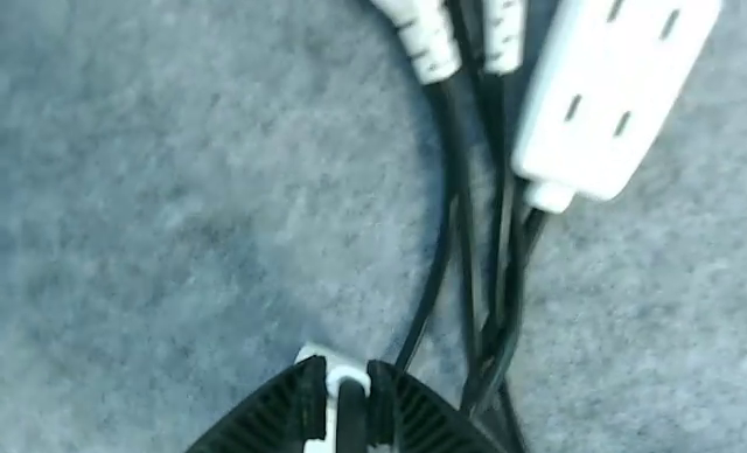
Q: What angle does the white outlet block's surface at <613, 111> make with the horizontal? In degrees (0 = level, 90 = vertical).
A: 6°
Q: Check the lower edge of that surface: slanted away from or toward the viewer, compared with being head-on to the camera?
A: away
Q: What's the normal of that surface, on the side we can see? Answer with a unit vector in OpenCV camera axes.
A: x=-0.09, y=0.38, z=-0.92
